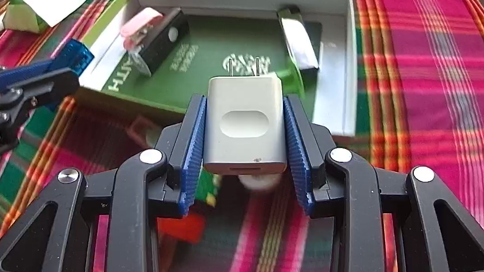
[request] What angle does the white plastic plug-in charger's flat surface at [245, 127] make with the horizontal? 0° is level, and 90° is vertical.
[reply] 11 degrees.
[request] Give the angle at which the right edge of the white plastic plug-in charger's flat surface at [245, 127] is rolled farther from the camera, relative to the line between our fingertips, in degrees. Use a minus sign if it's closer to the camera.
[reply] -3
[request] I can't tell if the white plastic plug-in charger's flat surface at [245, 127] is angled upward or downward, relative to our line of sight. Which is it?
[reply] Upward.
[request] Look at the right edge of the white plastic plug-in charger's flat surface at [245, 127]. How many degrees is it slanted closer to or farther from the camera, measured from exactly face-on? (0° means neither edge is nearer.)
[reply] 2 degrees closer to the camera.
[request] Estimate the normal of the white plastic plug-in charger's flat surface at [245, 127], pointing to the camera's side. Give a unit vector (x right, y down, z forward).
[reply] [-0.05, -0.28, -0.96]
